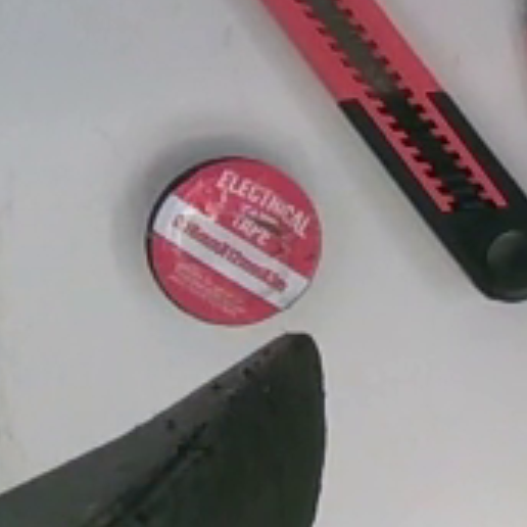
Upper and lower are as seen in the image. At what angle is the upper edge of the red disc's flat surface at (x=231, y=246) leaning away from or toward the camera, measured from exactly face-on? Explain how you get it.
Normal (right, down, forward): [-0.12, 0.02, -0.99]
Result: Toward by 1 degree
